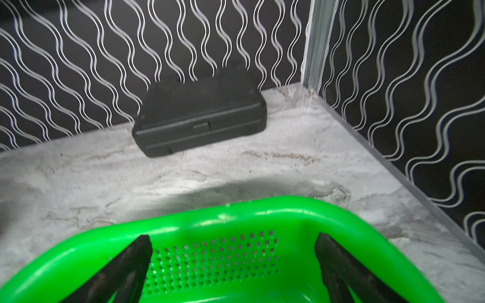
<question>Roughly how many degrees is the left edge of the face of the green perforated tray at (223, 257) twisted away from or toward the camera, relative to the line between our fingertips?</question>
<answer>Toward by 3°</answer>
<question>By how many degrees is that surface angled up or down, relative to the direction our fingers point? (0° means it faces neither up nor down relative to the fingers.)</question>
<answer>Down by 1°</answer>
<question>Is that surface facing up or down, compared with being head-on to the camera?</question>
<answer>Down</answer>
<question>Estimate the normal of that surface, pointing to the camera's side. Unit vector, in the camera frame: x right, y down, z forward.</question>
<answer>(0.08, 0.47, -0.88)</answer>
